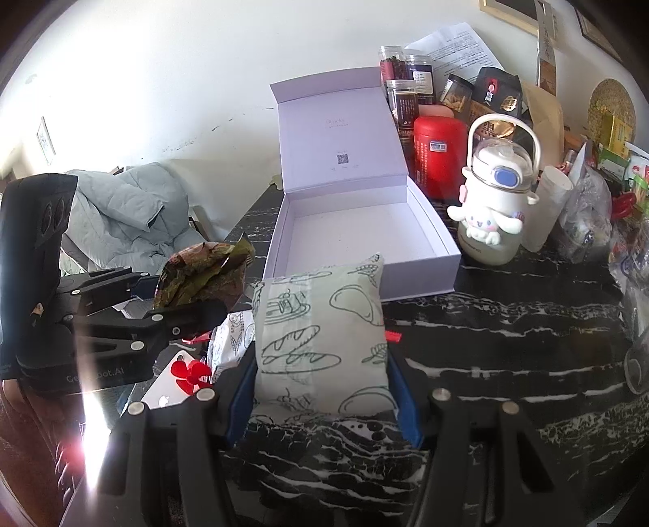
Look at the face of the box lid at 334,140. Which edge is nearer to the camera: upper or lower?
the lower edge
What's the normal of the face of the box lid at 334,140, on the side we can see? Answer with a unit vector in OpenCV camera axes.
[-0.14, -0.09, -0.99]
